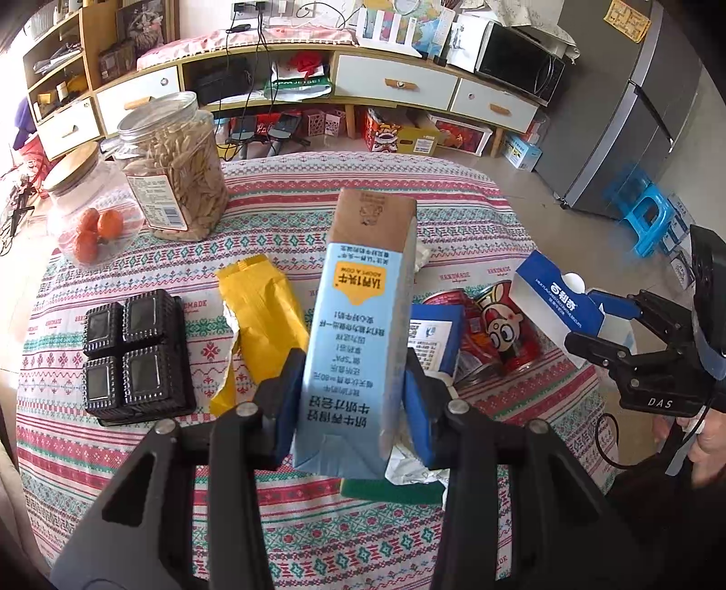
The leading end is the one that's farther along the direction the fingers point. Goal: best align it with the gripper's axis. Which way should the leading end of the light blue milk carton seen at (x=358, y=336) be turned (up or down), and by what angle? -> turn it down by 59 degrees
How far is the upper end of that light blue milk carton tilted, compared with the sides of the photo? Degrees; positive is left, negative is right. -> -8
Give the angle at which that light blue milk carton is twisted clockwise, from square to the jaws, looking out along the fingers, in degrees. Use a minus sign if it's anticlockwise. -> 10
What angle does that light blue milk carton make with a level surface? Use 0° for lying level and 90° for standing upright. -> 18 degrees
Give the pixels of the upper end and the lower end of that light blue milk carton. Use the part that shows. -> (x=378, y=192) and (x=336, y=477)
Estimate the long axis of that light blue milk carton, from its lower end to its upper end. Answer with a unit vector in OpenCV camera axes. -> [0.14, -0.96, 0.25]
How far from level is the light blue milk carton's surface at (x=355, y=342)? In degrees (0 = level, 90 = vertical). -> 18 degrees
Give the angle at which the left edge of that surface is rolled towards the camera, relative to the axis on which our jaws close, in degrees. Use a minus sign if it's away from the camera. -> 1
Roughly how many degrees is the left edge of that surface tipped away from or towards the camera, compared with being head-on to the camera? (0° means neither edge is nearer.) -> towards by 3 degrees
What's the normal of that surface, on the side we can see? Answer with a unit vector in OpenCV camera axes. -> [0.08, -0.24, -0.97]
